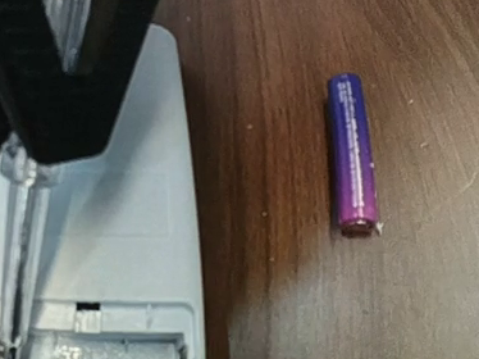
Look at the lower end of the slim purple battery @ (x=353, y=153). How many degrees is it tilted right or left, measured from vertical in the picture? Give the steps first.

Ends: lower (x=357, y=234); upper (x=343, y=73)
Result: 5 degrees right

